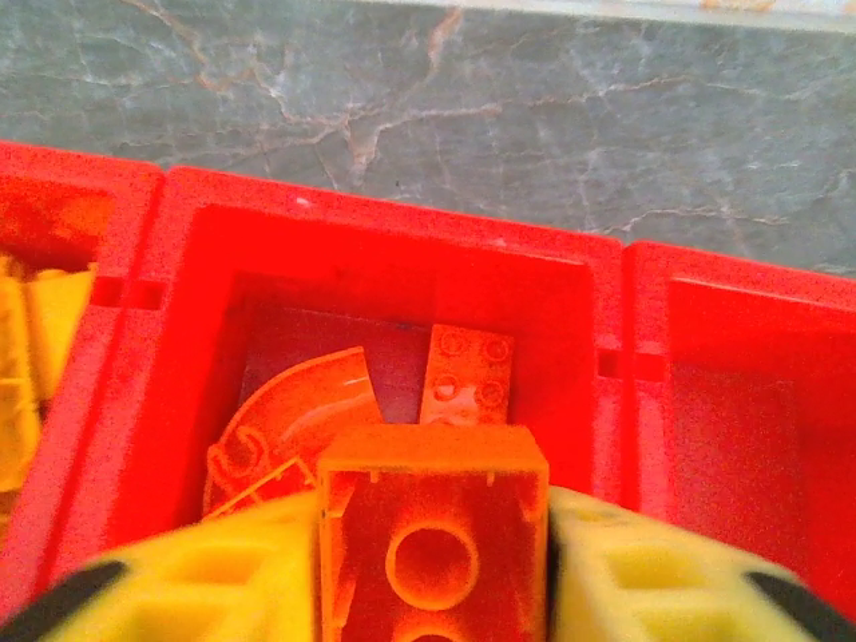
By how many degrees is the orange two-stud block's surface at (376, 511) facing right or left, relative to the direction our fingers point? Right by 1°.
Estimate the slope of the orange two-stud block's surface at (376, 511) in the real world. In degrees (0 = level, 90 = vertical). 19°.
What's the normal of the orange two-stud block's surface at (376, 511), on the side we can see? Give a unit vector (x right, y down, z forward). (0.01, 0.01, -1.00)
